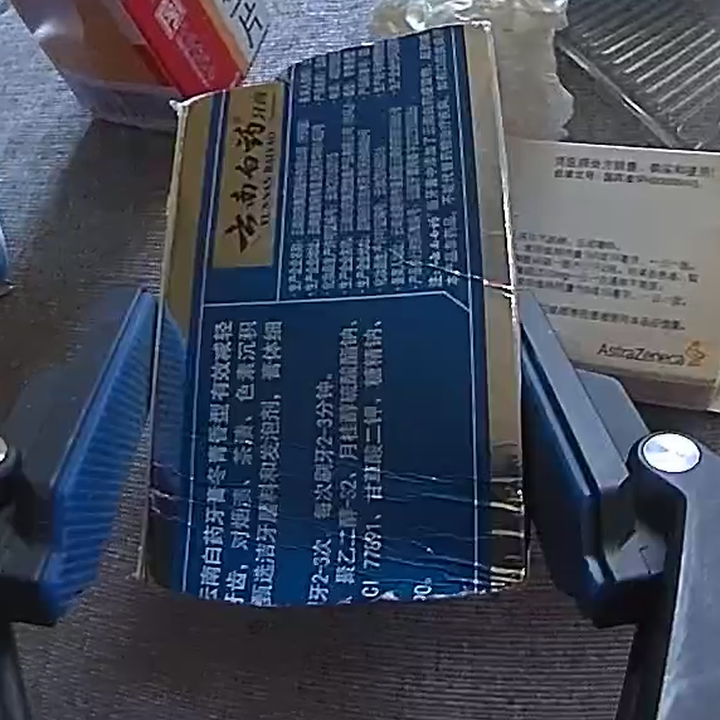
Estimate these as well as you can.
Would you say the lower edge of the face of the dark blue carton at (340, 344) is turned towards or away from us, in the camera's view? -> towards
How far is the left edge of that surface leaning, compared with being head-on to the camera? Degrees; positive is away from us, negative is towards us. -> 17
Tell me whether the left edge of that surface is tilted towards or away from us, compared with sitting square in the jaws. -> away
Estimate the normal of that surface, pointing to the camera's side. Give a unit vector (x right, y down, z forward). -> (-0.25, -0.24, -0.94)
